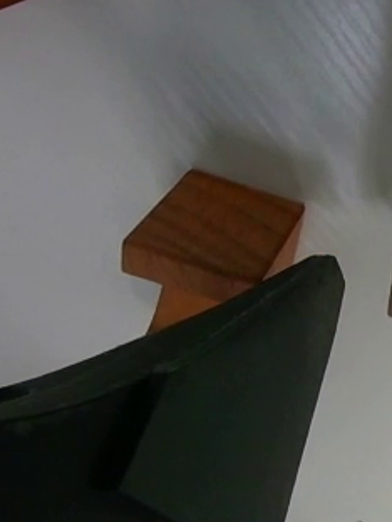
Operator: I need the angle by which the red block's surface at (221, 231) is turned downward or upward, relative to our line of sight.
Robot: upward by 44 degrees
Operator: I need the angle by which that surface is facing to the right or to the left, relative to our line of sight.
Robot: to the right by 4 degrees
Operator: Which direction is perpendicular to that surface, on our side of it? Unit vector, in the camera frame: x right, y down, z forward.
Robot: [0.03, -0.66, -0.75]
